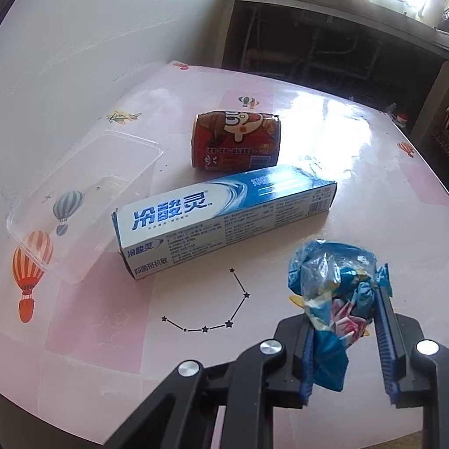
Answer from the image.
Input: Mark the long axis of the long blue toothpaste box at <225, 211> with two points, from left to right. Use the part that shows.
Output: <119, 248> and <335, 181>
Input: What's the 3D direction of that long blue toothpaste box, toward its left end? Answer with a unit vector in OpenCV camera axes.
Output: [-0.92, 0.29, -0.25]
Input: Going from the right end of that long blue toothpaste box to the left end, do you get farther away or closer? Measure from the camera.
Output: closer
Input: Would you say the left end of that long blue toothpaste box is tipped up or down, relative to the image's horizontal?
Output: down
